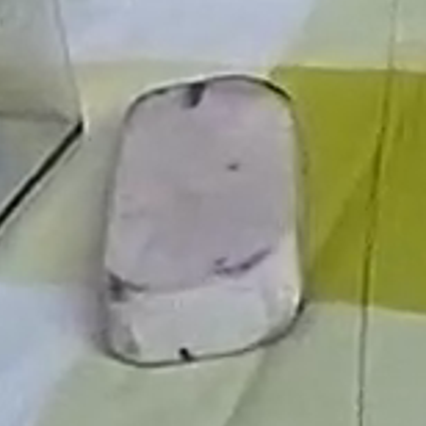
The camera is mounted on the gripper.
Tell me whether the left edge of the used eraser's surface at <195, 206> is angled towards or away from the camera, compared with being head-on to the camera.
Away from the camera.
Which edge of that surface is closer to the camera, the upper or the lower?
The lower edge.
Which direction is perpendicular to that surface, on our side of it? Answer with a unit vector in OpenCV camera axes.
x=-0.22, y=-0.81, z=-0.54
